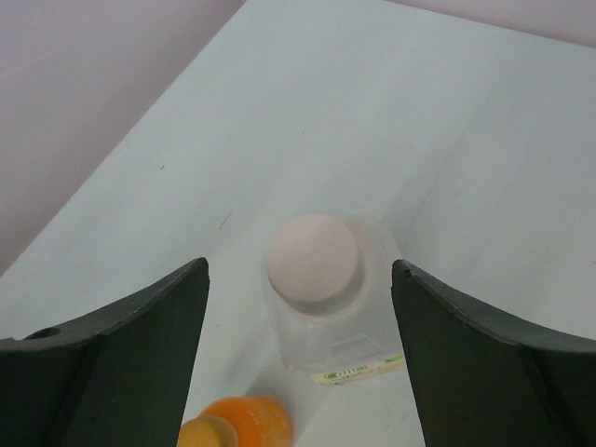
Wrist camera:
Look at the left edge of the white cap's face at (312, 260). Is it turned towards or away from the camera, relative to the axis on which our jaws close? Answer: Away from the camera.
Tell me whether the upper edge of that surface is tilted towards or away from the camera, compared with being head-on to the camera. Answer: Away from the camera.
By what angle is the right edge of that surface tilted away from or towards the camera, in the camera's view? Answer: Towards the camera by 14°.
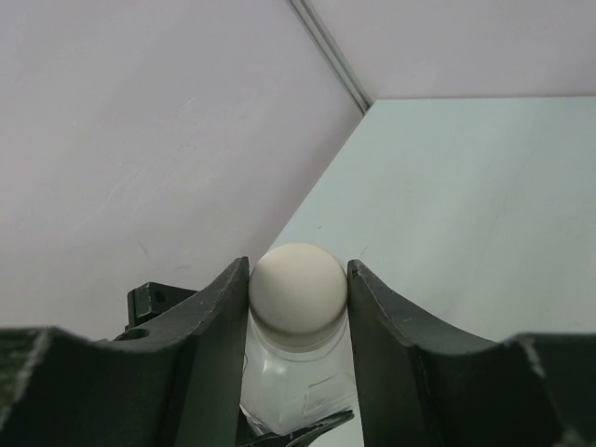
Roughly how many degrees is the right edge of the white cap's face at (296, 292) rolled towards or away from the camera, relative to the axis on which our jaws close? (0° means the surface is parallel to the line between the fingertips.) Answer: Away from the camera by 3°.
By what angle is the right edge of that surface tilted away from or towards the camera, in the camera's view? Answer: Away from the camera by 1°.
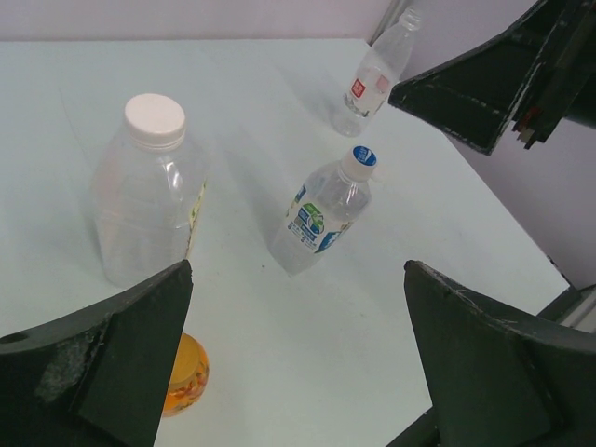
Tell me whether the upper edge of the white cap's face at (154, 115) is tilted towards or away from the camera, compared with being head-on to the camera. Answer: Away from the camera.
